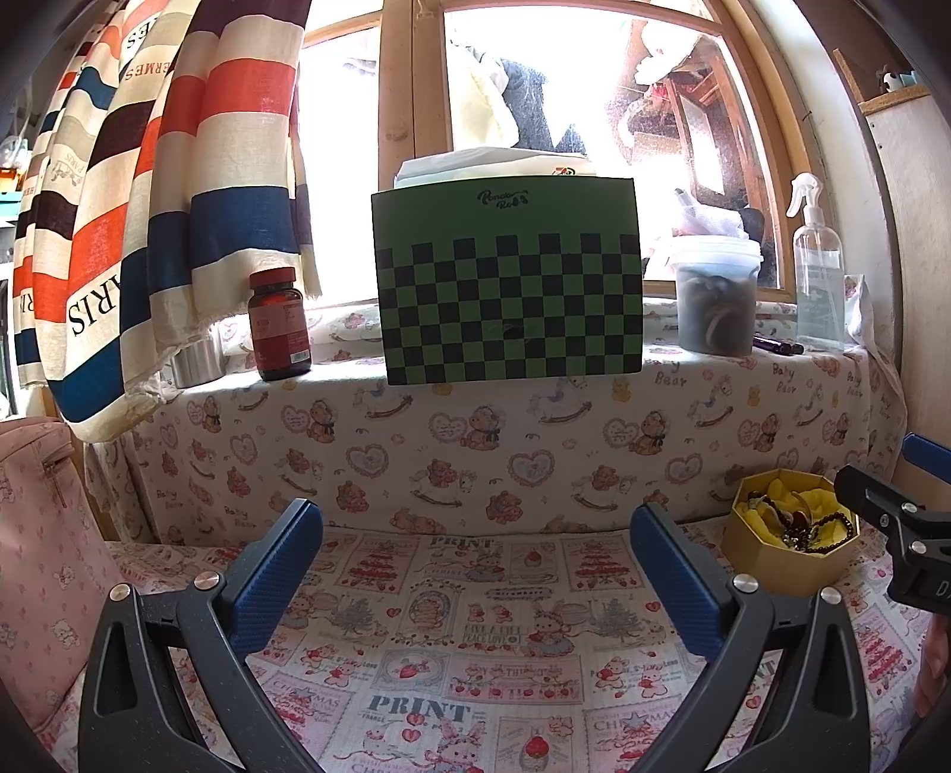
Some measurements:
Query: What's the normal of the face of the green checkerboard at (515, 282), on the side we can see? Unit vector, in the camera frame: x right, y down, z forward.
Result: [-0.07, 0.29, -0.96]
